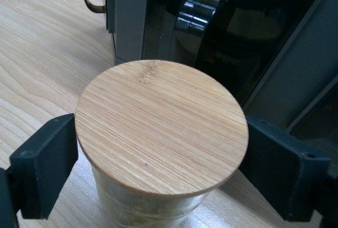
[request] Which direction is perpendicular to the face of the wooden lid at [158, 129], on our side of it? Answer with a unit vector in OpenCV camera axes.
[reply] (0.13, -0.63, -0.77)
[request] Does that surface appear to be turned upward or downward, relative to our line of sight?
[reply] Upward
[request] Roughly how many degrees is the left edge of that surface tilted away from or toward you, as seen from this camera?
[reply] Toward me by 7°
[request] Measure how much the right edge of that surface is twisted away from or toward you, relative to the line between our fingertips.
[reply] 0°
